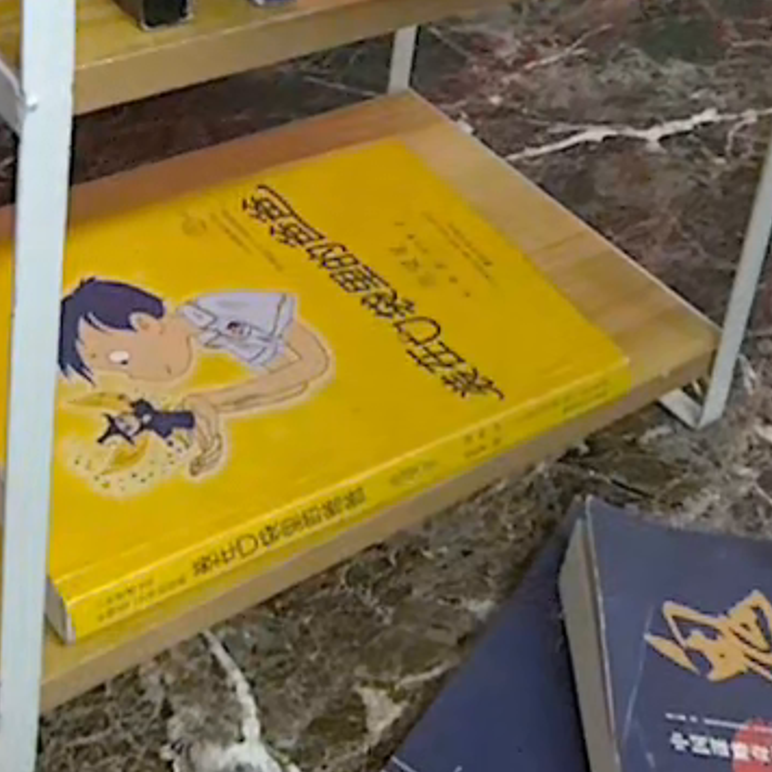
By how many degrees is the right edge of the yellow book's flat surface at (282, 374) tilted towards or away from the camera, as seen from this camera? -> 8° away from the camera
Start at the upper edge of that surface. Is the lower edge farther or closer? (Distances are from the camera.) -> closer
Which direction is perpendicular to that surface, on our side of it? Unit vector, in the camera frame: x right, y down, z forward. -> x=0.14, y=-0.74, z=-0.66
